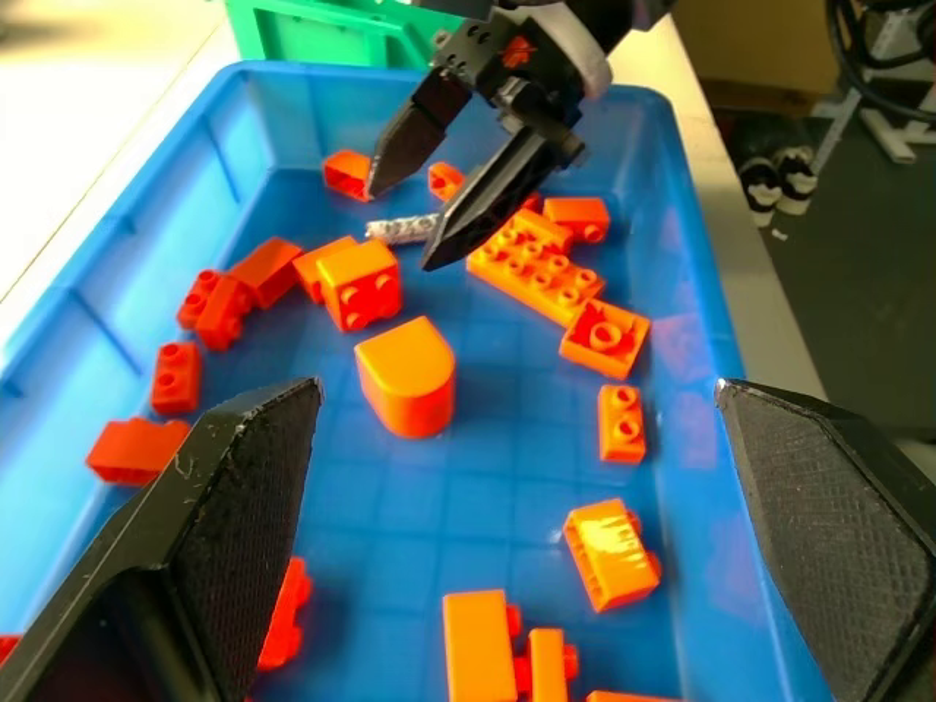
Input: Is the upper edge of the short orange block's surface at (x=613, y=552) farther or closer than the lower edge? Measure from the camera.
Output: Farther.
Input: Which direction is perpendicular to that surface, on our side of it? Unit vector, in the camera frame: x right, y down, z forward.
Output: [-0.02, -0.63, -0.77]
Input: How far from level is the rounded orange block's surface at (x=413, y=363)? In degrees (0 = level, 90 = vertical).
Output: 4°.
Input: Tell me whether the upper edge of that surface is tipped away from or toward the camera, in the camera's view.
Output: Away from the camera.
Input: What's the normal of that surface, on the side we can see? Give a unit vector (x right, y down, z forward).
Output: [0.02, -0.57, -0.82]
